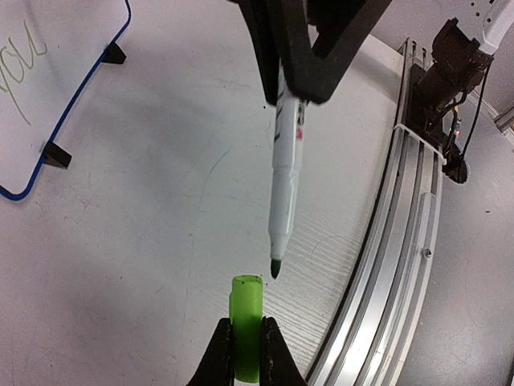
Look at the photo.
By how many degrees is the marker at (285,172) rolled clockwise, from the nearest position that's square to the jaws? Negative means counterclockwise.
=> 6
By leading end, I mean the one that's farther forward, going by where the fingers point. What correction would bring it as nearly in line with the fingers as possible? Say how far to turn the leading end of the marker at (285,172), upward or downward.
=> Turn it 61° down
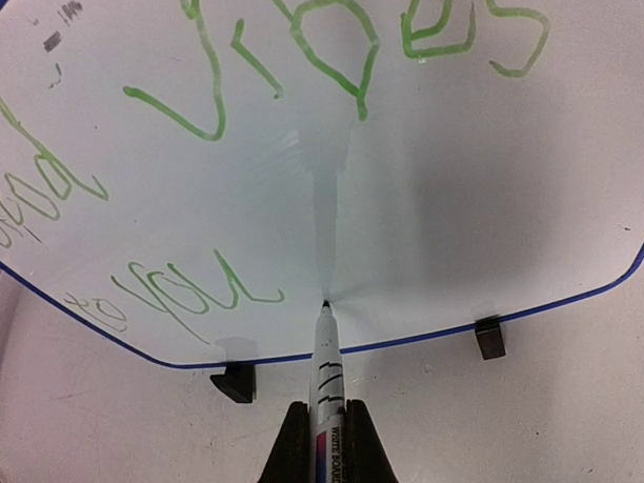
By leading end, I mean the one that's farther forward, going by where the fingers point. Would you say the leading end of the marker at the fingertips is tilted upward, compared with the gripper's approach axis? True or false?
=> False
